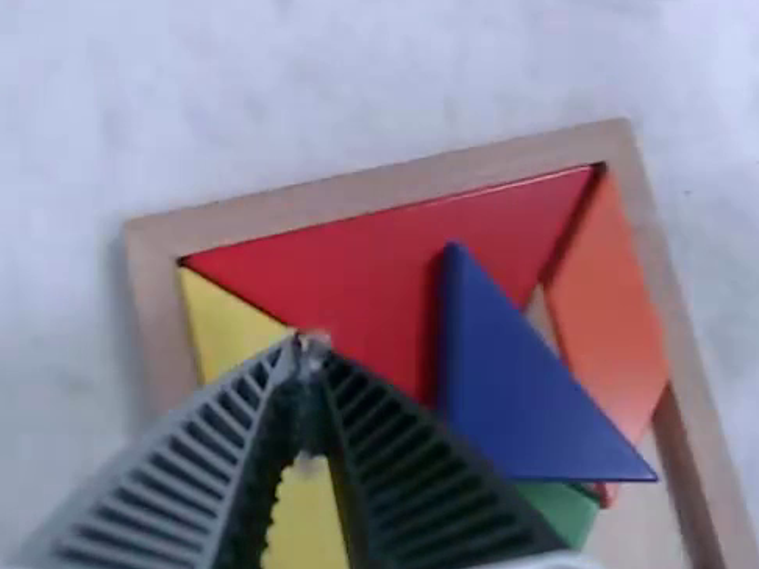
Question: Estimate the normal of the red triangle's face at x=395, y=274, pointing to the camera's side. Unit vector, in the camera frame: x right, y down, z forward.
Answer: (0.28, -0.10, -0.95)

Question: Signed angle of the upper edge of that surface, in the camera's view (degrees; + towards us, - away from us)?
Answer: -7

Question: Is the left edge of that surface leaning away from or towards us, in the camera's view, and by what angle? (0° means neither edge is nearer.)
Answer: Towards by 18 deg.

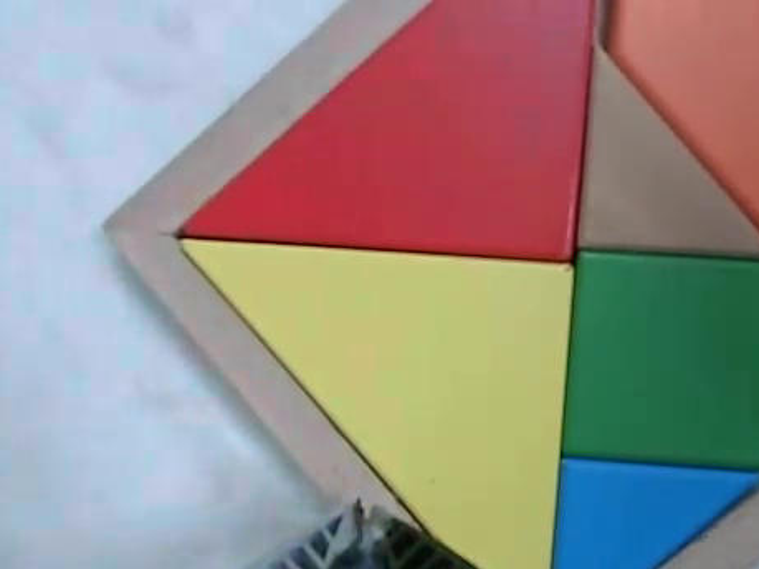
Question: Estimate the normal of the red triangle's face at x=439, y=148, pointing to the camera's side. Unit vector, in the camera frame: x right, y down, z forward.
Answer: (-0.09, -0.10, -0.99)

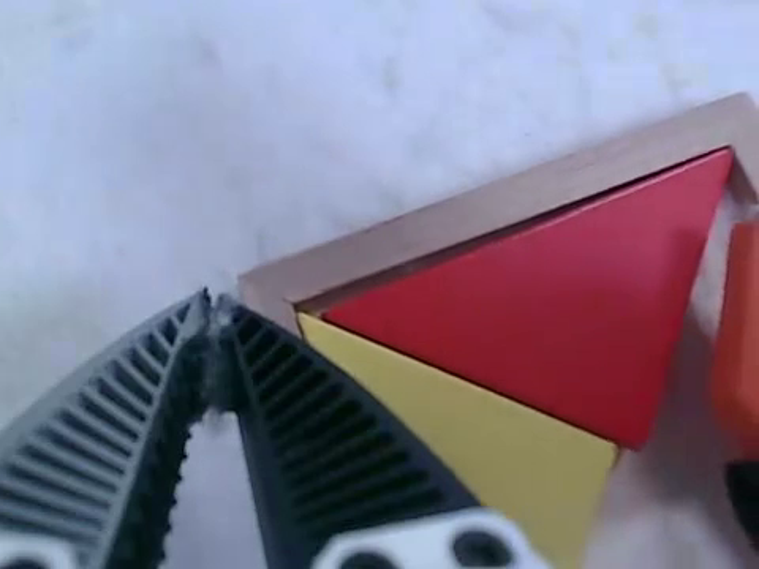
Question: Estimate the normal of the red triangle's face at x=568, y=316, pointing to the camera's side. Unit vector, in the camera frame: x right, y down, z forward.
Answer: (0.15, -0.08, -0.98)

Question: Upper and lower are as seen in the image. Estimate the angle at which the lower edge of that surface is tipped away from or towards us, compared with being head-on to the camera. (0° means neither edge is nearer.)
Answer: Towards by 3 deg.

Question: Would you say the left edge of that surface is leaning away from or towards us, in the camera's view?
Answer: Towards.

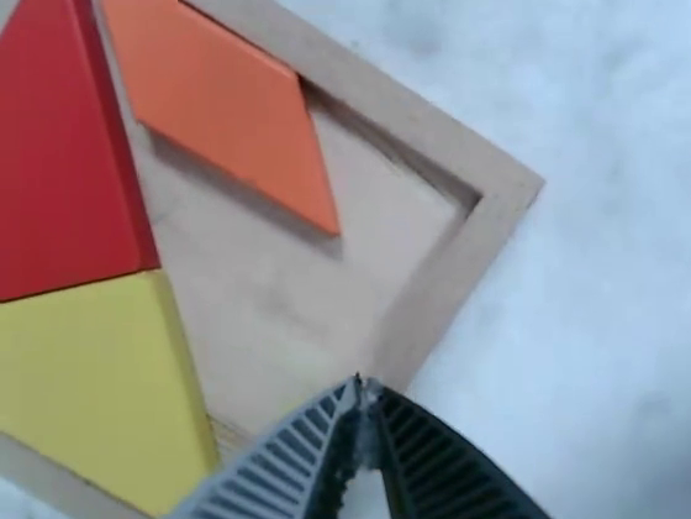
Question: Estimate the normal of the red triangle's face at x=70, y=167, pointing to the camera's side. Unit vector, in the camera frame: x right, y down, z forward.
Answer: (-0.10, 0.14, -0.99)

